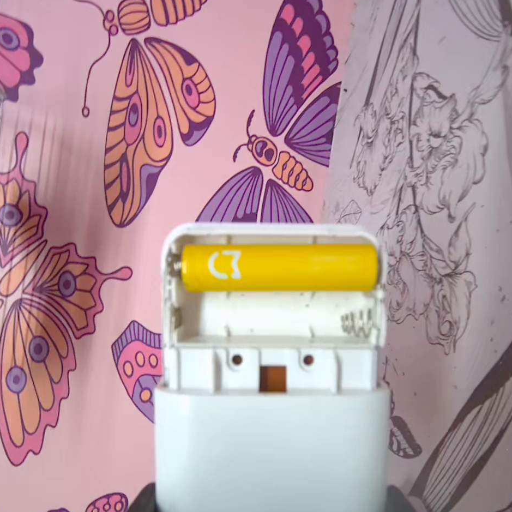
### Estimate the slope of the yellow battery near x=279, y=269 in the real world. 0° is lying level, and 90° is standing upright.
72 degrees

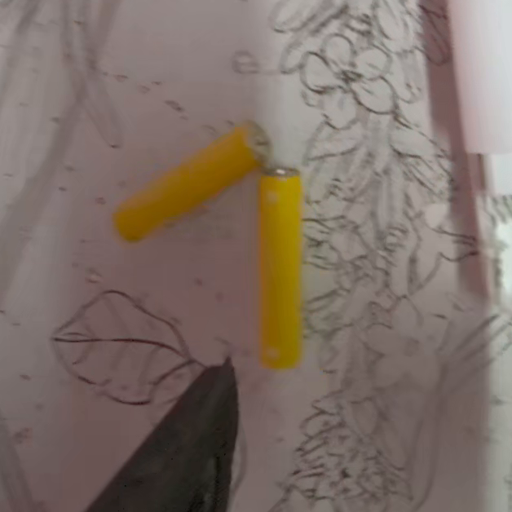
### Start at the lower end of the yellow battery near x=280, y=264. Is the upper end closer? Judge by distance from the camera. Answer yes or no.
Yes

